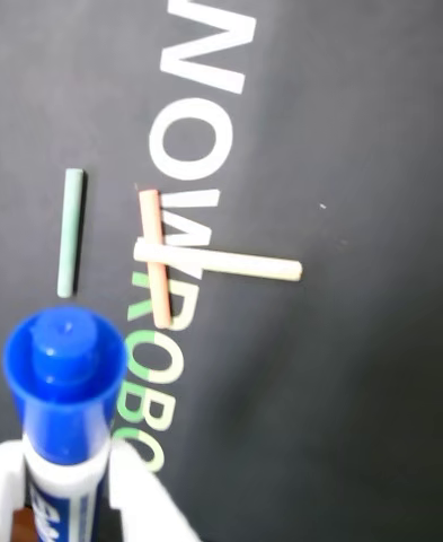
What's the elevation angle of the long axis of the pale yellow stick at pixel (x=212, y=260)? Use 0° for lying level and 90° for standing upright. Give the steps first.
Ends: right (x=302, y=272); left (x=134, y=250)
Axis, left to right (right, down, forward): x=0.99, y=0.15, z=0.01
Up: x=-0.06, y=0.36, z=-0.93
Result: 1°.
